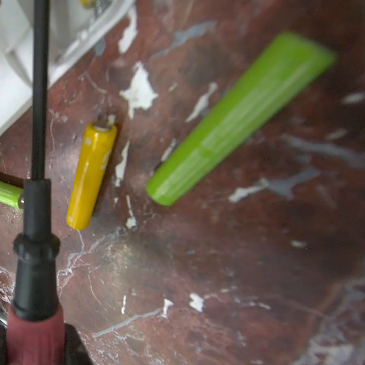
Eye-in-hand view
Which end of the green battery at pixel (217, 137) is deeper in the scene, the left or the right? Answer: left
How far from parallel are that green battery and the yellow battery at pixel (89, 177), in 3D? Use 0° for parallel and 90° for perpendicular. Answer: 15°
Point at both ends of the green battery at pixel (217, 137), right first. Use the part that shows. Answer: (313, 41) and (154, 200)
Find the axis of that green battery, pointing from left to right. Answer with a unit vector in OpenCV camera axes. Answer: x=0.62, y=-0.67, z=-0.41
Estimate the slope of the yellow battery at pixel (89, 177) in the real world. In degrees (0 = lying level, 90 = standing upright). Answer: 3°
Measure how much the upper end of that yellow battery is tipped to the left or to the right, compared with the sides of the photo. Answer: 14° right
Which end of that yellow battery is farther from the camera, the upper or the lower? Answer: lower
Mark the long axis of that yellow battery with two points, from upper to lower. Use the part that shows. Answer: (103, 121) and (76, 229)
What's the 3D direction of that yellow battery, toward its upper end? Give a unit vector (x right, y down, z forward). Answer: x=0.40, y=-0.77, z=-0.50
